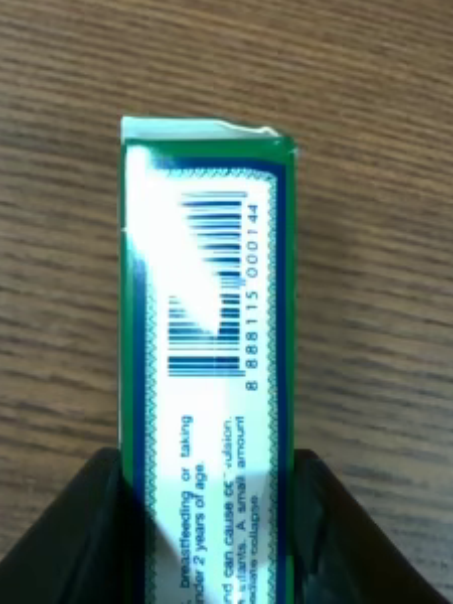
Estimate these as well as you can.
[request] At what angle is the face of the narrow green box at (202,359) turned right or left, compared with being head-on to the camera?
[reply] Right by 4°
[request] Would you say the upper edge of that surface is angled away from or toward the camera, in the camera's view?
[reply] Toward
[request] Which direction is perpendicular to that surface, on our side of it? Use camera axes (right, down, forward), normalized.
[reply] [0.10, 0.14, -0.99]
